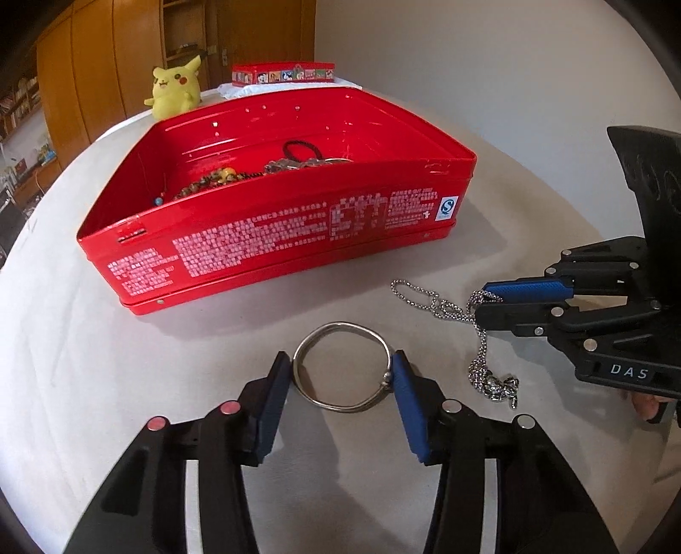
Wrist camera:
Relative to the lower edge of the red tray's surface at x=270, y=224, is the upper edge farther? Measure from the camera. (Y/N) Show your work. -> Normal (right, down, forward): [0.35, 0.72, -0.60]
Result: N
